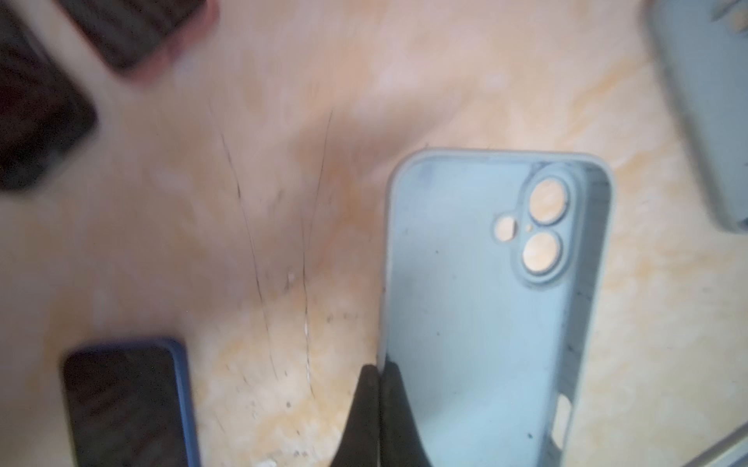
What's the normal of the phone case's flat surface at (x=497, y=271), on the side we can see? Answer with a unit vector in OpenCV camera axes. [0.11, 0.15, -0.98]
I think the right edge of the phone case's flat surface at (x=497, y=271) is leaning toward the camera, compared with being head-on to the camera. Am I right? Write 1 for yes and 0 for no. 0
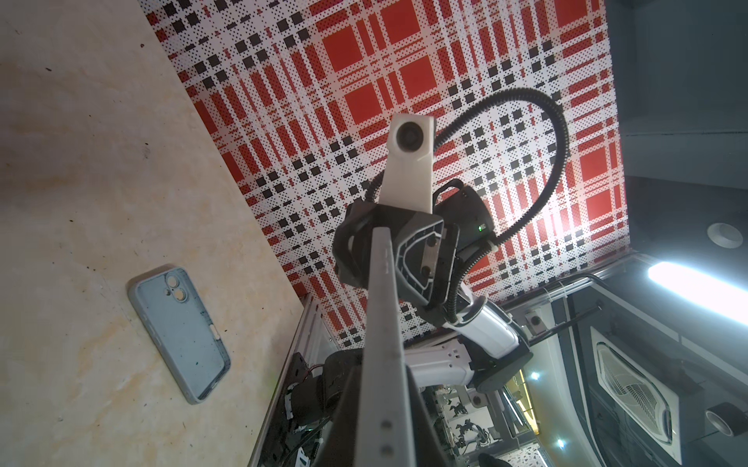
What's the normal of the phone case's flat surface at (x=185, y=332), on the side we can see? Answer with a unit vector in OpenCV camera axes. [0.92, -0.38, -0.07]
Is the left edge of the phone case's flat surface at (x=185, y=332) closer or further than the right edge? Closer
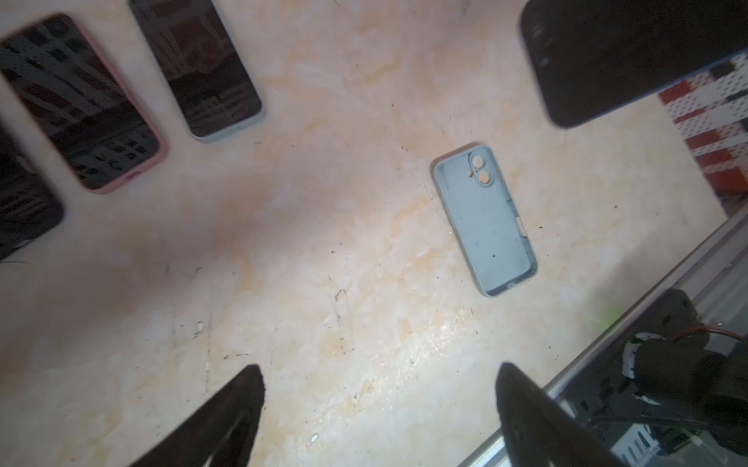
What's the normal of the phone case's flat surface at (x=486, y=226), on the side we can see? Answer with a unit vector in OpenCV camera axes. [0.13, -0.10, -0.99]
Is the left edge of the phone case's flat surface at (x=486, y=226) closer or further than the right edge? Closer
